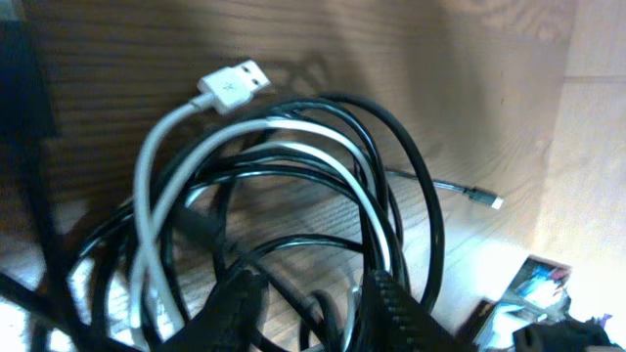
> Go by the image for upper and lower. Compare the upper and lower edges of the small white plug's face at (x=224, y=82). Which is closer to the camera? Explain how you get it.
Normal (right, down, forward): (0.71, -0.12, -0.69)
Result: lower
